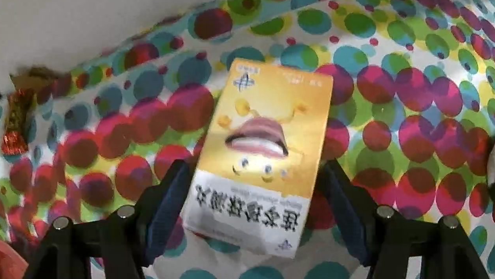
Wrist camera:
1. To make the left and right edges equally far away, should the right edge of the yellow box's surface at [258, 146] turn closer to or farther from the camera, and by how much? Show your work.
Normal (right, down, forward): x=-0.15, y=-0.23, z=-0.96
Result: turn it 6° farther from the camera
